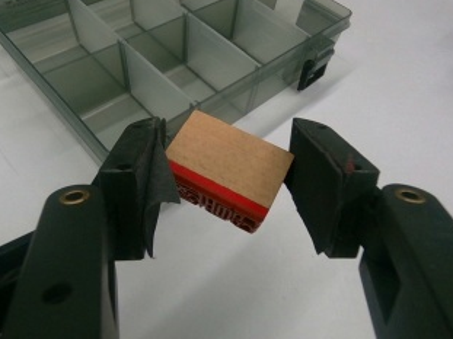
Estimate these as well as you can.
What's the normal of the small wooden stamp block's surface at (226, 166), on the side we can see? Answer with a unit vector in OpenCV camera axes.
x=0.11, y=-0.44, z=-0.89
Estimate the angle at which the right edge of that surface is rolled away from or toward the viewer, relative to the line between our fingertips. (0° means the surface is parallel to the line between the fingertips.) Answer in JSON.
{"direction": "away", "degrees": 4}
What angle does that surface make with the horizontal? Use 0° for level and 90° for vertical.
6 degrees
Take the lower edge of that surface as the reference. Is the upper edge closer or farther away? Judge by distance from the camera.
farther away
